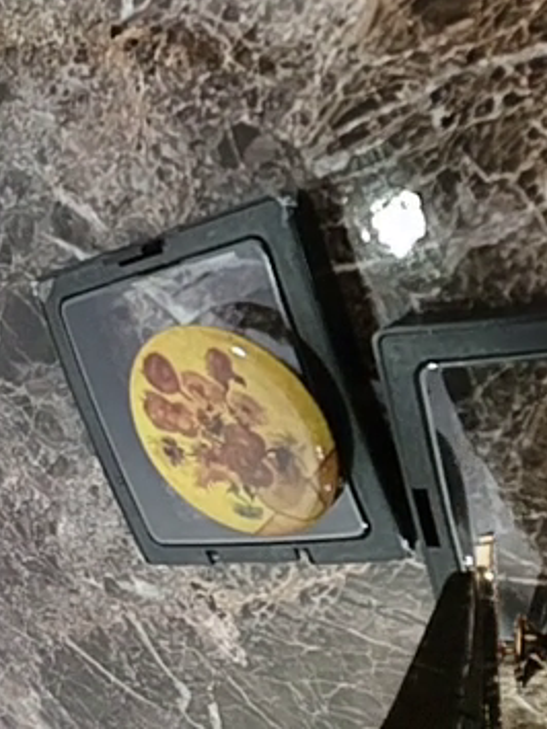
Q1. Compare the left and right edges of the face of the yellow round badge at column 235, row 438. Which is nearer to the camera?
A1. right

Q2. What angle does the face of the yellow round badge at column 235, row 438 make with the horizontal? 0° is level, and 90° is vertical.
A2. 6°

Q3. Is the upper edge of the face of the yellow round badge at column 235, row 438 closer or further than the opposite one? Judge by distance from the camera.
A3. closer

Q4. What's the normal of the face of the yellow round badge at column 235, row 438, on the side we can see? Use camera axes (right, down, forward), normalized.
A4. (-0.47, 0.43, -0.77)

